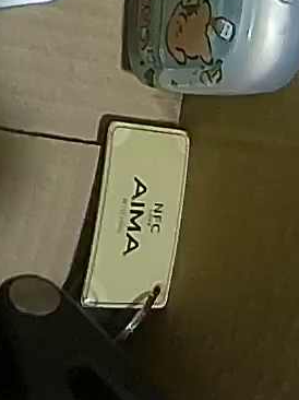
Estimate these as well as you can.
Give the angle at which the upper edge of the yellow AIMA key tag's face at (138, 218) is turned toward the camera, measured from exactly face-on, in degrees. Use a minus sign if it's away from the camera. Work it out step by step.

Normal (right, down, forward): x=0.52, y=0.01, z=-0.85
Result: 2

